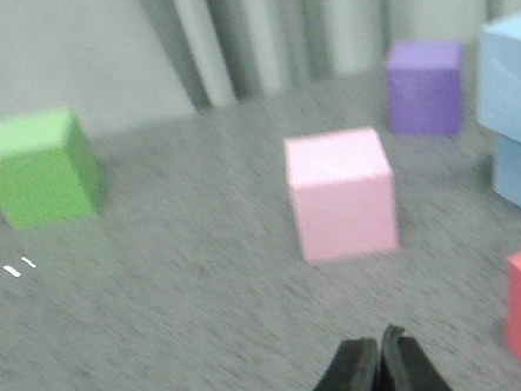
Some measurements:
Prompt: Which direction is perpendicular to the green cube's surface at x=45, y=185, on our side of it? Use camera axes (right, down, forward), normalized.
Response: (0.10, 0.52, -0.85)

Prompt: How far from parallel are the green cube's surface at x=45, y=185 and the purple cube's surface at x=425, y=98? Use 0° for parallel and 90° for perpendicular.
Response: 28 deg

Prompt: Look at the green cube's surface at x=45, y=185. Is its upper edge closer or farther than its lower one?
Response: closer

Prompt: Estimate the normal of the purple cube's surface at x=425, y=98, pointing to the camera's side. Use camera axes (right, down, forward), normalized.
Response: (-0.37, 0.56, -0.74)

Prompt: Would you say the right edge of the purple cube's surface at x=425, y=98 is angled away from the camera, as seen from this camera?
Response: no

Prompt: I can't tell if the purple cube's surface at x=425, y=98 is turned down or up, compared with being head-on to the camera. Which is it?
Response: down

